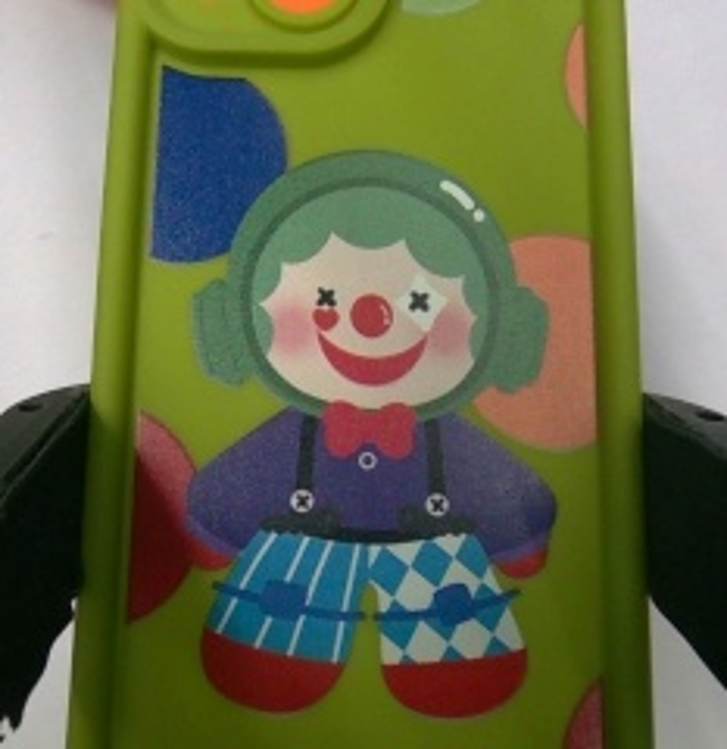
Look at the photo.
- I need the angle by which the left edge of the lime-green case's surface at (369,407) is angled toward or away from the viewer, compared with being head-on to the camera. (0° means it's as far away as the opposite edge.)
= 6° toward.
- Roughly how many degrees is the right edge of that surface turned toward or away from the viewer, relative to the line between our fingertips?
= 1° toward.
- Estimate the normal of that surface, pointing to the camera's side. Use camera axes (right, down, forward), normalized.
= (0.10, -0.13, -0.99)
